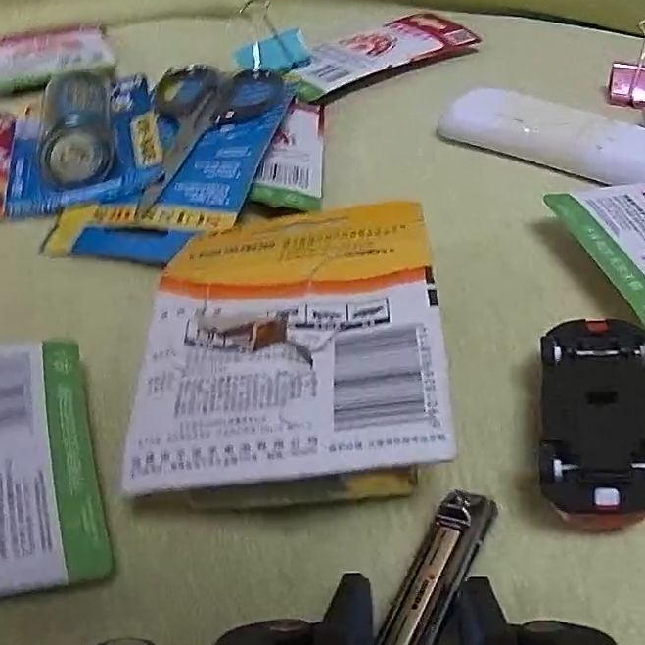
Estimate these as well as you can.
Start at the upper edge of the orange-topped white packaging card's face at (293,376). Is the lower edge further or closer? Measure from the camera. closer
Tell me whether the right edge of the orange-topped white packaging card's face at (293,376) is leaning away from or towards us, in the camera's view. towards us
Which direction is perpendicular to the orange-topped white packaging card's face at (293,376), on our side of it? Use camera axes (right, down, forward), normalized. [-0.13, -0.76, -0.64]
